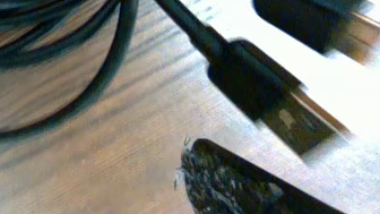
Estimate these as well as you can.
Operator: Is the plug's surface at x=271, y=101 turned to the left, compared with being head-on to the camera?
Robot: Yes
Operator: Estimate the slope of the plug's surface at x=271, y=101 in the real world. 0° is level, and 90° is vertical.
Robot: 64°
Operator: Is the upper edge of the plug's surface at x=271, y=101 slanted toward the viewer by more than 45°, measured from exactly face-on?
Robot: No
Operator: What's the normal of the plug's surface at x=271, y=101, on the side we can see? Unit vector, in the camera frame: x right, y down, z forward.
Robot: (-0.56, 0.33, -0.76)
